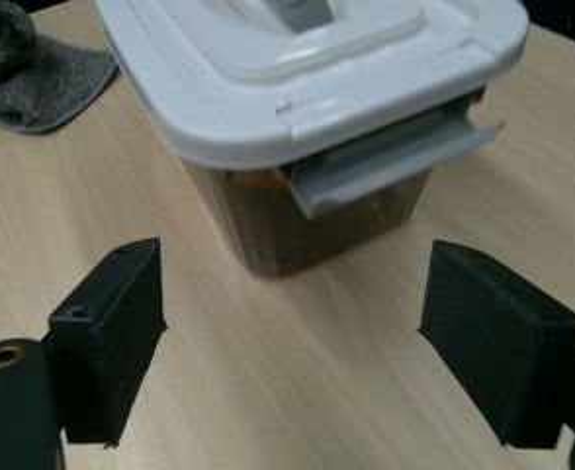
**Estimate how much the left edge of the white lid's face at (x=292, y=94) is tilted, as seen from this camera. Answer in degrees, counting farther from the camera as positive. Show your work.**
Normal (right, down, forward): x=0.00, y=-0.60, z=-0.80
Result: 1

